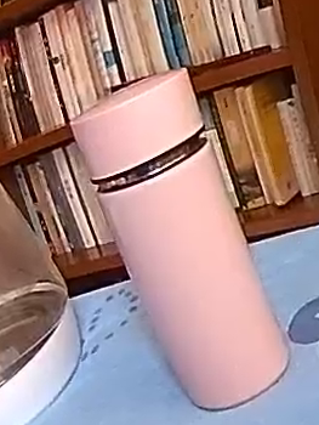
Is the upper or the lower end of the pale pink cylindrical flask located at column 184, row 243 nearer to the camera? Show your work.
Ends: upper column 129, row 85; lower column 253, row 396
Axis, lower to upper (right, down, forward): x=-0.39, y=-0.89, z=-0.25
Result: The upper end.
